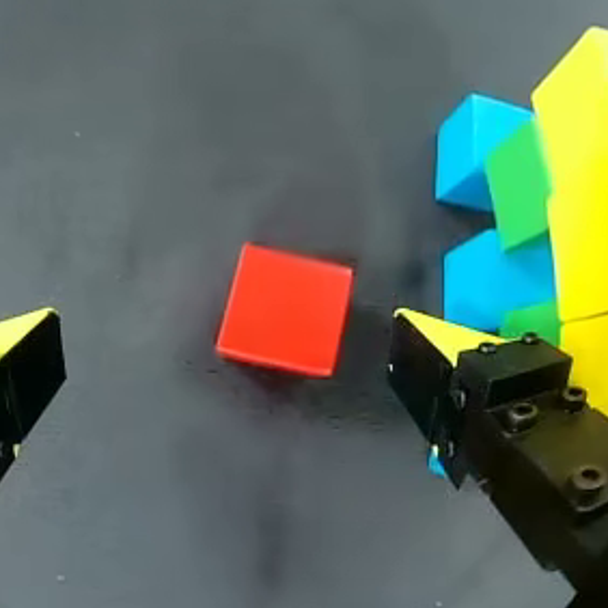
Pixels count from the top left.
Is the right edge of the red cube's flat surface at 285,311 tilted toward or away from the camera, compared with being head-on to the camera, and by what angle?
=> away from the camera by 6°
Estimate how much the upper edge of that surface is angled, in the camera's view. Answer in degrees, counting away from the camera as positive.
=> 6
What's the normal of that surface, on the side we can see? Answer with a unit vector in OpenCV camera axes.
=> (0.13, -0.12, -0.98)
